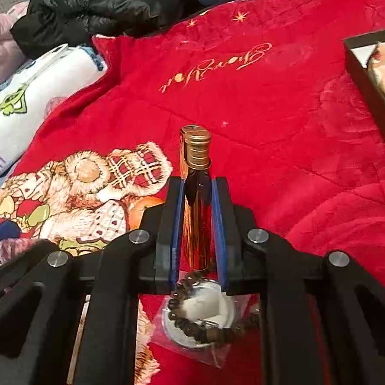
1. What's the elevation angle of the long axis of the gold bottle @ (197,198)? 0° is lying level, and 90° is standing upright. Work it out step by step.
Ends: upper (196,125); lower (197,270)
Axis, lower to upper (right, down, forward): (-0.02, -0.89, -0.46)
Up: (-0.35, -0.58, -0.74)
Result: 59 deg
